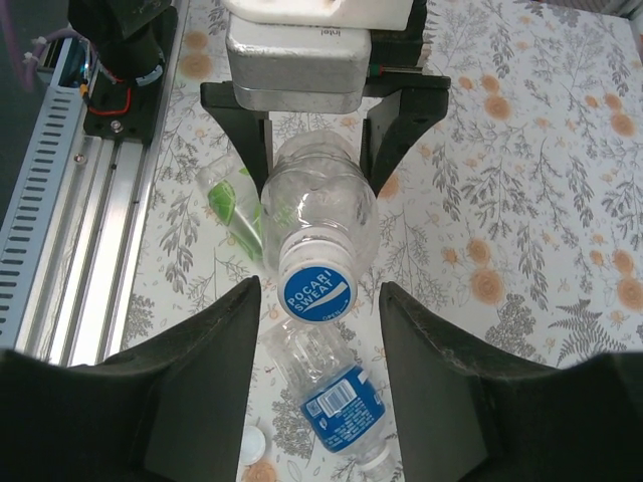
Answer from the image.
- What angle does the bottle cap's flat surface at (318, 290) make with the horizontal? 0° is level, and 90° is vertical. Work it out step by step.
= Normal (right, down, forward): [0.00, 0.42, -0.91]
Up: [0.17, -0.33, -0.93]
Result: 45°.
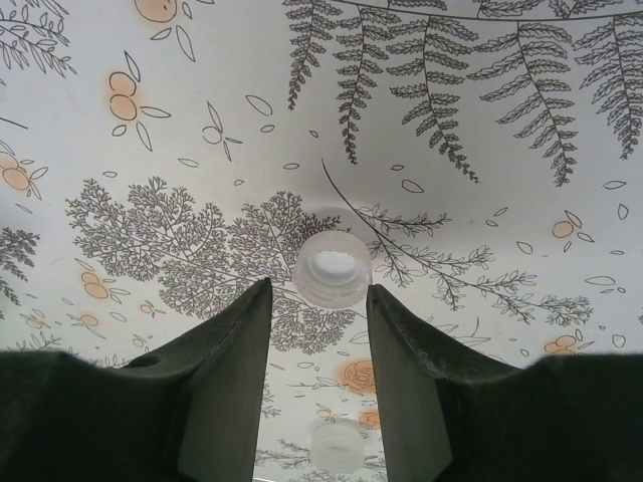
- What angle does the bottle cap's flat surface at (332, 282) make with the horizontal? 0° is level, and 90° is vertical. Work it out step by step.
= Normal (right, down, forward): [-0.02, 0.10, -0.99]
Up: [-0.10, 0.57, -0.82]
Result: 29°.
